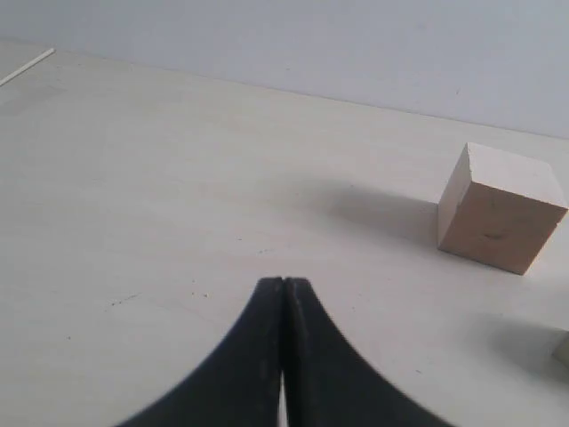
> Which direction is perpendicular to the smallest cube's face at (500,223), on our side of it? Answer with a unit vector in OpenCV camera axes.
(-0.30, 0.55, -0.78)
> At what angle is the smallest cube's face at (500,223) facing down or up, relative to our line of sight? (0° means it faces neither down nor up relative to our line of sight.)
34 degrees down
